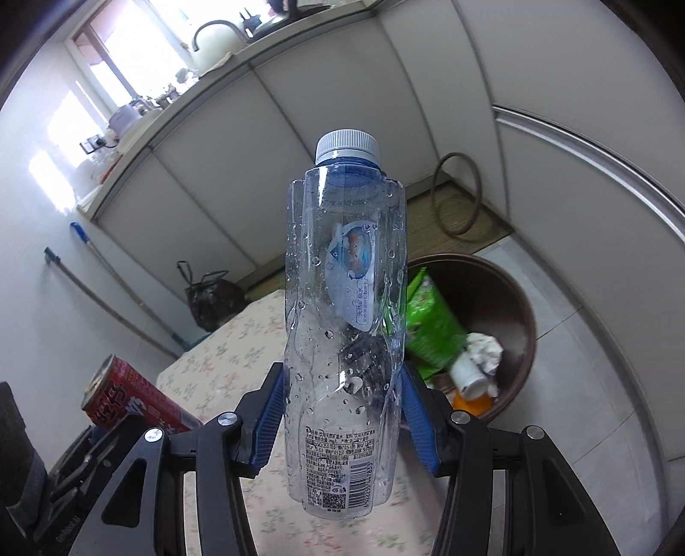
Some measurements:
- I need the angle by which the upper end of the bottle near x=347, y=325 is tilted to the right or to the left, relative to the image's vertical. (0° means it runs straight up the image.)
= to the right by 2 deg
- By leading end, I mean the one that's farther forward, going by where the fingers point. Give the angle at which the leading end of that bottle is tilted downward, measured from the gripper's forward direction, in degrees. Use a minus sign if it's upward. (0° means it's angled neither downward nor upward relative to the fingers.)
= -73
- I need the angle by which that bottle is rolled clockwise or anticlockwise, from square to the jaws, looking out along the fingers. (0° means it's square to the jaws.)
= clockwise by 2 deg
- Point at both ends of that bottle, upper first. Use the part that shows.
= x=355, y=129 and x=338, y=519
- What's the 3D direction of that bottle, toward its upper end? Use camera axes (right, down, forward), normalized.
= (0.04, -0.99, 0.12)
